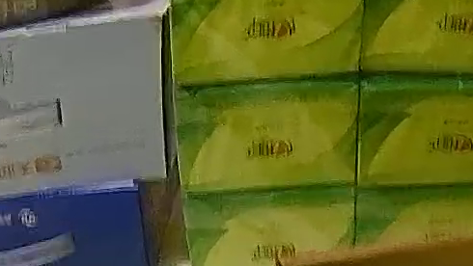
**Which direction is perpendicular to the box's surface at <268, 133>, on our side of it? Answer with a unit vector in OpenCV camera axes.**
x=-0.09, y=0.34, z=-0.93

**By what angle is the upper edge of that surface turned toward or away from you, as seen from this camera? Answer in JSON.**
{"direction": "toward", "degrees": 20}

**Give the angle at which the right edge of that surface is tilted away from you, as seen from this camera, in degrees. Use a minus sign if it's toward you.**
-3

